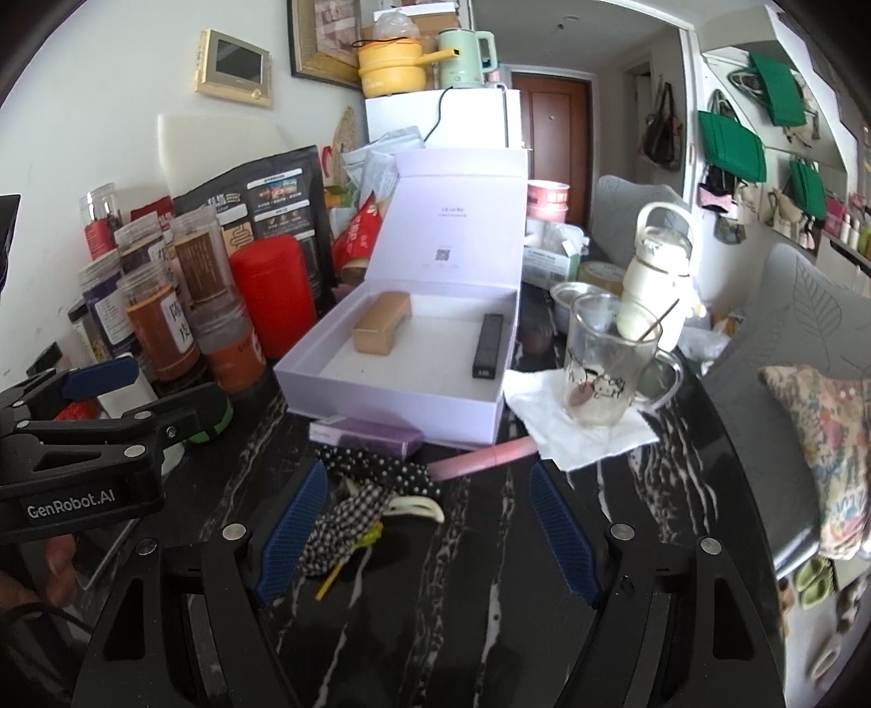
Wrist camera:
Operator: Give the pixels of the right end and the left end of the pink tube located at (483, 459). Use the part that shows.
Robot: (536, 443) and (429, 474)
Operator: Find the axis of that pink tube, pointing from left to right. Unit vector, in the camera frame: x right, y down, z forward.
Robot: [0.96, -0.21, 0.17]
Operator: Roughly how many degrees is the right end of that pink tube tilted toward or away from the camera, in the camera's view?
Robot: 14 degrees away
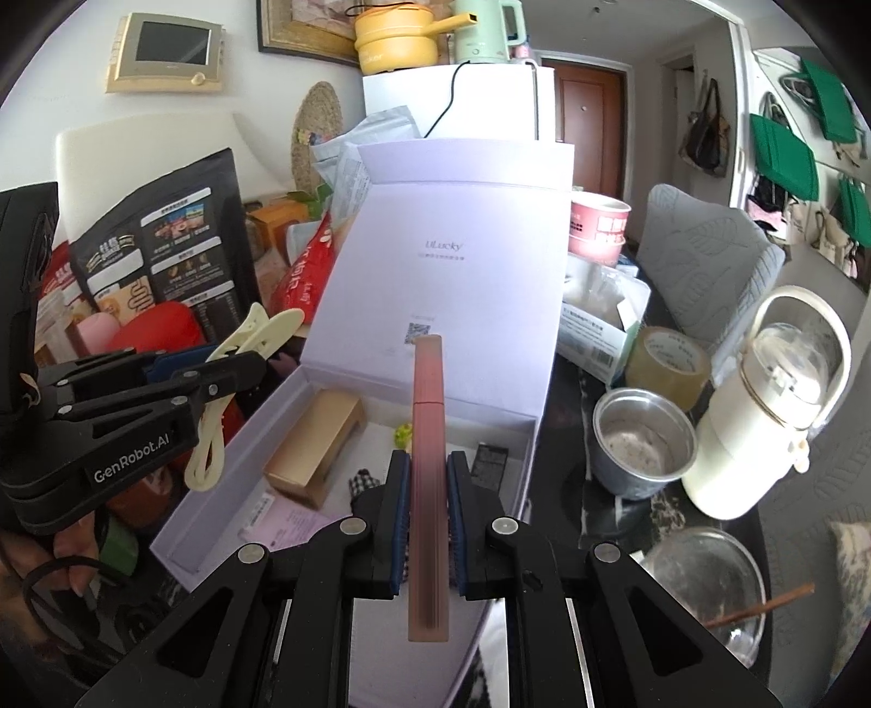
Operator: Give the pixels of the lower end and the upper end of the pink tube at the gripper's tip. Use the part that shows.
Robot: (430, 642) and (426, 335)
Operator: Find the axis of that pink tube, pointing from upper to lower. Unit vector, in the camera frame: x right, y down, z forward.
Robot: [0.03, 0.72, -0.70]
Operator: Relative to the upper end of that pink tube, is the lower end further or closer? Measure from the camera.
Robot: closer
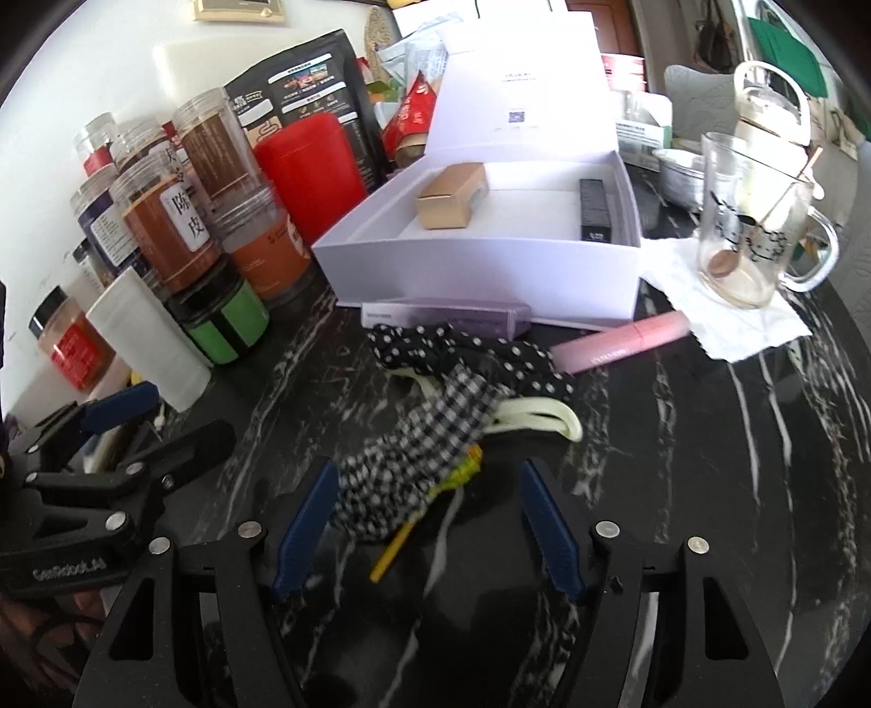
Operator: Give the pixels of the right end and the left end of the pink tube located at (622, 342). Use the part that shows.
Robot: (688, 321) and (554, 363)
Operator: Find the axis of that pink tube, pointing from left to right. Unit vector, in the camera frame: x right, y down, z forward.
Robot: [0.96, -0.28, -0.09]
